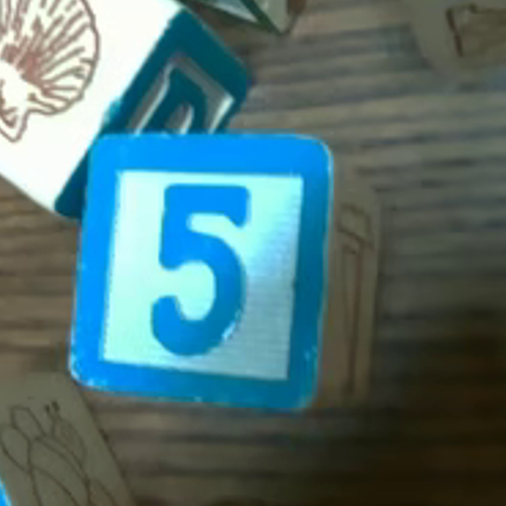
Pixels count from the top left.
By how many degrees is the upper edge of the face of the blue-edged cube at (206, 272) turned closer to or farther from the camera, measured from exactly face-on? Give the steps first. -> Normal (right, down, forward): (-0.26, -0.11, -0.96)
Result: 6 degrees farther
